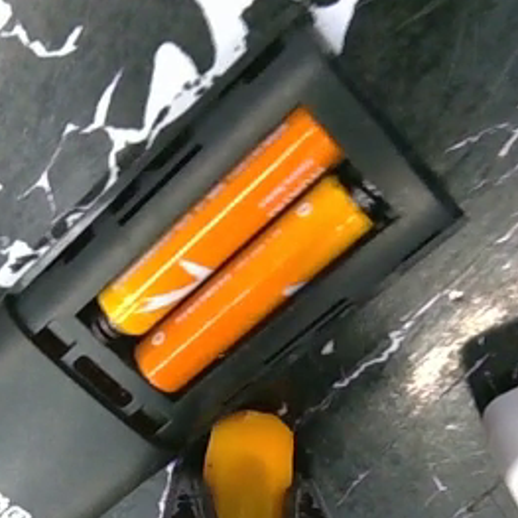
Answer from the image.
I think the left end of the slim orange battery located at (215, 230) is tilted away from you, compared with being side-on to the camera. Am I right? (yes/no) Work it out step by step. Ends: left (110, 327); right (324, 130)
Axis, right to left (right, down, forward): (-0.73, 0.64, 0.23)
Result: yes
